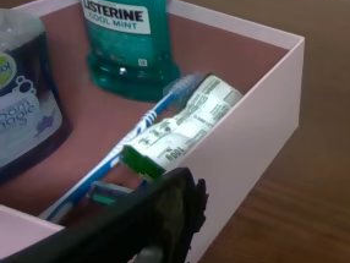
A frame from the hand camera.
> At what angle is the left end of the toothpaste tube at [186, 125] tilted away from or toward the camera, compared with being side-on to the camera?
toward the camera by 30 degrees
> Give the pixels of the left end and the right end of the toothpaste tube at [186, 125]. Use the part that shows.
[135, 172] and [230, 83]
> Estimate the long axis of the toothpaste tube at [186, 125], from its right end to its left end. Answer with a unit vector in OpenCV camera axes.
[-0.62, 0.62, -0.48]
